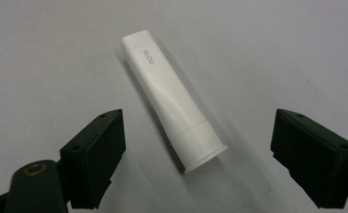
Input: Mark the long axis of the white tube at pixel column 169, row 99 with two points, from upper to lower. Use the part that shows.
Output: column 131, row 33 and column 205, row 162
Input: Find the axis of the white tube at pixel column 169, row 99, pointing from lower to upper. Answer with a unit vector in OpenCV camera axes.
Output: x=-0.48, y=-0.83, z=0.30
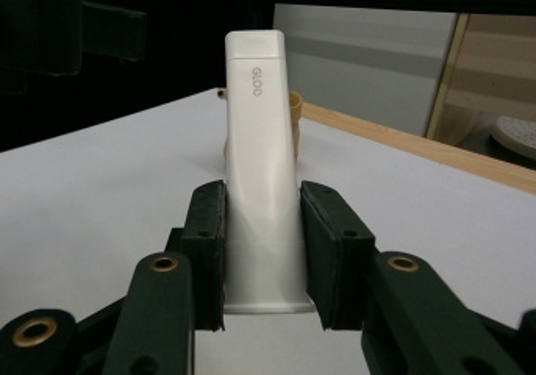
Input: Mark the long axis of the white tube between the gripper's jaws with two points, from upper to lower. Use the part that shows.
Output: column 253, row 30 and column 270, row 312
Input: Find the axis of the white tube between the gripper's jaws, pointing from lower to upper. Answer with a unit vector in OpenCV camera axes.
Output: x=-0.06, y=-0.94, z=0.33
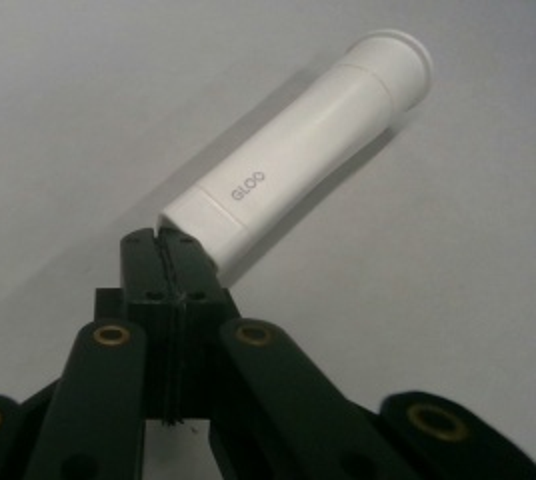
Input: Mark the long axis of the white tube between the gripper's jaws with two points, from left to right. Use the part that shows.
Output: column 183, row 250 and column 419, row 43
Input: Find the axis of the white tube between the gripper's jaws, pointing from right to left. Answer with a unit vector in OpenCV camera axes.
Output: x=-0.65, y=0.63, z=-0.42
